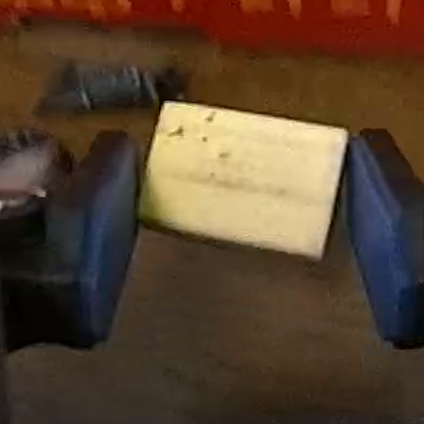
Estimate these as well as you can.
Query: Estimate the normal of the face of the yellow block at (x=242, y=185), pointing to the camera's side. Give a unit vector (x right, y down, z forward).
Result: (-0.19, -0.22, -0.96)
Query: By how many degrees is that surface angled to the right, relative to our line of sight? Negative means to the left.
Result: -10
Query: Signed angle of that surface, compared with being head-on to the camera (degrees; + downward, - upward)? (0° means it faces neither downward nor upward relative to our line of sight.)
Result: -14
